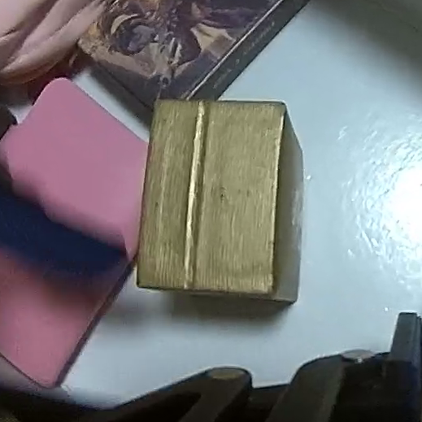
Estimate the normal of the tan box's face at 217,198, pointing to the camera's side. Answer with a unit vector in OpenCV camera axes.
(-0.24, -0.19, -0.95)
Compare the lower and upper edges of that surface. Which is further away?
upper
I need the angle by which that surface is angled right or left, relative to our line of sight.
left by 14 degrees
